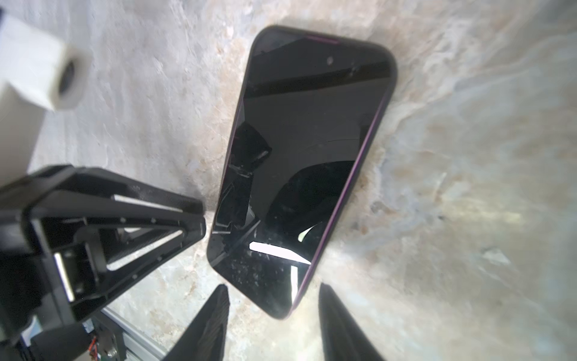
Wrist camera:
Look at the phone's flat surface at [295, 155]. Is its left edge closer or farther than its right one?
farther

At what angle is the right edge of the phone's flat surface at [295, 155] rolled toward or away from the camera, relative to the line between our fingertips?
toward by 28°

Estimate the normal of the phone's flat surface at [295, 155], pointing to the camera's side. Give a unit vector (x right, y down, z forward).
[-0.39, 0.15, -0.91]

